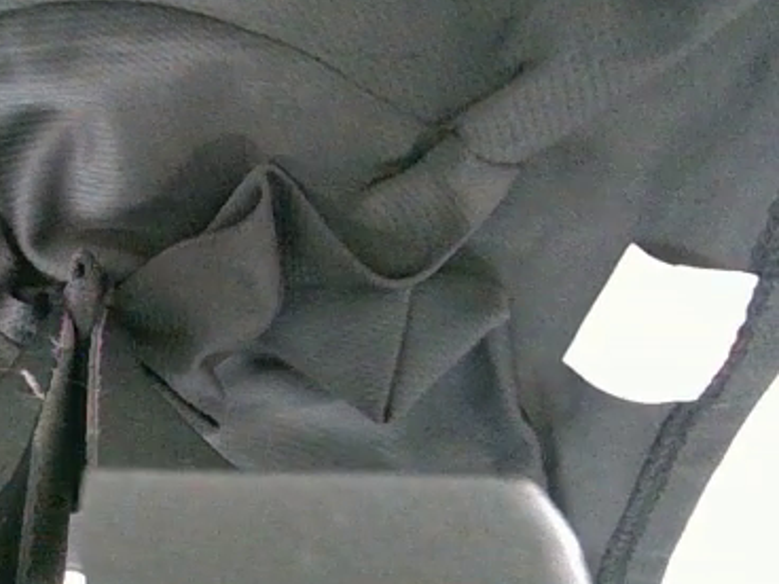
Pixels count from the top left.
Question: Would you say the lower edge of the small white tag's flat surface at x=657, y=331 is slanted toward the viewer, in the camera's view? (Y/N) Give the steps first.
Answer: Normal (right, down, forward): [0.00, 0.63, -0.77]
Result: N

